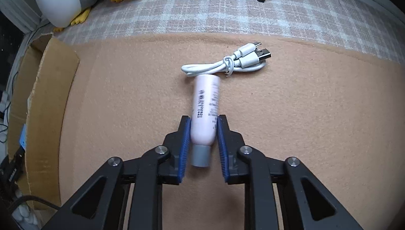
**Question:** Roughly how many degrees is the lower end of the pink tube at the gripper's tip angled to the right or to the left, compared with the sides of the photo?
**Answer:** 4° left

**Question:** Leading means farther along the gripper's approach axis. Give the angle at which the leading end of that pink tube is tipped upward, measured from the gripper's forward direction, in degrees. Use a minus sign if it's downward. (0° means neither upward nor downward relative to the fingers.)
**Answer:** 56

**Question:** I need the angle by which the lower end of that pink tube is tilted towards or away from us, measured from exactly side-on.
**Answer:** 4° towards

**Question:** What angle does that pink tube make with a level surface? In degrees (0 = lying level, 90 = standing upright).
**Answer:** 2°

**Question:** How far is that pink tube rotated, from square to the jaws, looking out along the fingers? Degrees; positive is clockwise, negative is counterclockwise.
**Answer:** 5

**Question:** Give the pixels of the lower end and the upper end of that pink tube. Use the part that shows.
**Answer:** <200, 167> and <206, 74>

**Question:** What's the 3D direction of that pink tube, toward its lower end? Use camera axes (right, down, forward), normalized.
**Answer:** [-0.07, 0.99, -0.11]

